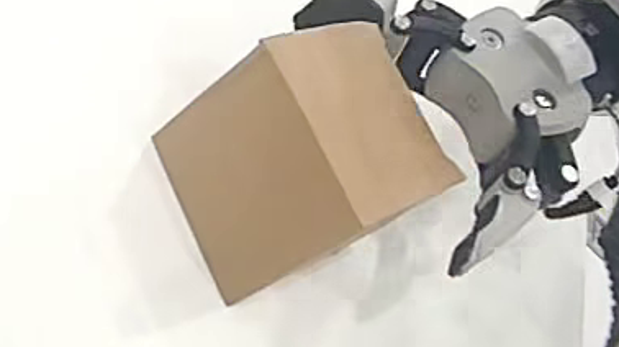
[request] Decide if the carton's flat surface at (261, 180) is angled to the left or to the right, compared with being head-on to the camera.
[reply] left
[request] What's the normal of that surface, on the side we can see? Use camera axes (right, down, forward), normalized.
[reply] [-0.60, 0.24, -0.76]
